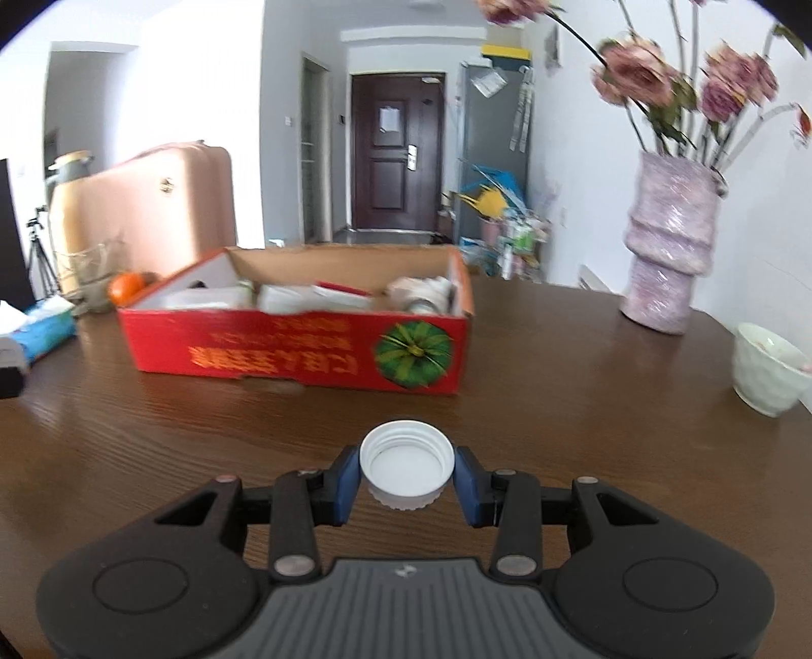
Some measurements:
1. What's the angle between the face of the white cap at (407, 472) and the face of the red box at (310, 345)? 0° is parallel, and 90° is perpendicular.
83 degrees.
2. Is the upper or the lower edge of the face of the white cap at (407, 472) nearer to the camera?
The lower edge.
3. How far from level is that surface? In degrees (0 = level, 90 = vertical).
11 degrees.
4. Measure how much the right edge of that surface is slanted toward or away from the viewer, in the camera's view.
Away from the viewer by 4 degrees.
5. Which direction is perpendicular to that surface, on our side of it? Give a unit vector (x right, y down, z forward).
(0.05, -0.81, -0.58)
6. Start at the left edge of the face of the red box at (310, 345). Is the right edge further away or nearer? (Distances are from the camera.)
Nearer.
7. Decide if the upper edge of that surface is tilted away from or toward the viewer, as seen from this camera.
Toward the viewer.
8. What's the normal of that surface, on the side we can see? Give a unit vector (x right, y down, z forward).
(-0.08, 0.47, -0.88)
